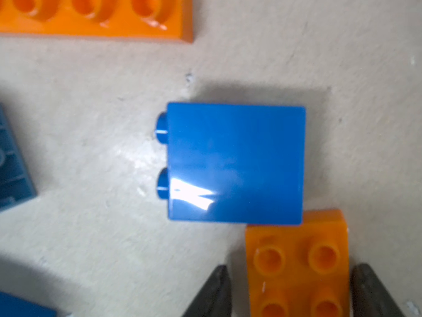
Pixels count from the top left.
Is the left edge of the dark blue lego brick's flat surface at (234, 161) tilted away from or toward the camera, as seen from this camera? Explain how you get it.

Normal (right, down, forward): x=-0.26, y=0.22, z=-0.94
Result: away

